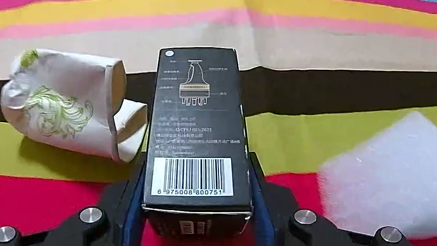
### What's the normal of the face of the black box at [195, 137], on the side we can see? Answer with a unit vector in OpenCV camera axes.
(0.03, -0.58, -0.82)

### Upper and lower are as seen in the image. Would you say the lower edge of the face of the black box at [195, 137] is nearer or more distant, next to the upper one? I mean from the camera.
Nearer.

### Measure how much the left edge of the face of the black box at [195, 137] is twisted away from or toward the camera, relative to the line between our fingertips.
Away from the camera by 2 degrees.

